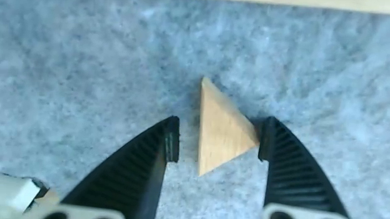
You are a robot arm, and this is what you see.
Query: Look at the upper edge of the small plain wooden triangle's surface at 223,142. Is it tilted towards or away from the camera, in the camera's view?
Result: Towards
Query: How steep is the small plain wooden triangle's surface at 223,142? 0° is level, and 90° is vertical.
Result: 4°
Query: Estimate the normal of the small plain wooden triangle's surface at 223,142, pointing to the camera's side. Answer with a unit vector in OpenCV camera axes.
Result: (-0.13, 0.51, -0.85)
